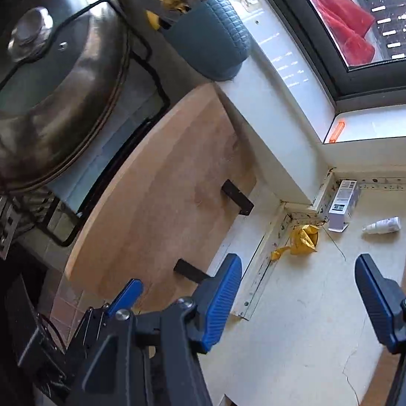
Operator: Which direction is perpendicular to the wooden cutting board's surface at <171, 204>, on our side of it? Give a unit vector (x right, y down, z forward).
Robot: x=0.66, y=0.25, z=-0.70
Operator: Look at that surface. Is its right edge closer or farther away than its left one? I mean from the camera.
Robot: farther away
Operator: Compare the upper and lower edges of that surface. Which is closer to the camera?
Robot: the upper edge
